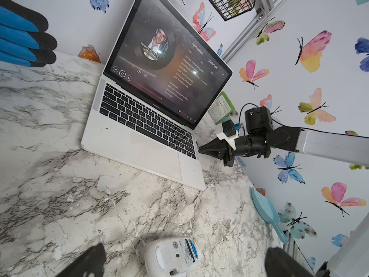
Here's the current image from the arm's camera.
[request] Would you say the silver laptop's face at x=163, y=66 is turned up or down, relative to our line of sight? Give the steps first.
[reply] Normal (right, down, forward): [0.35, 0.54, -0.77]
Result: Down
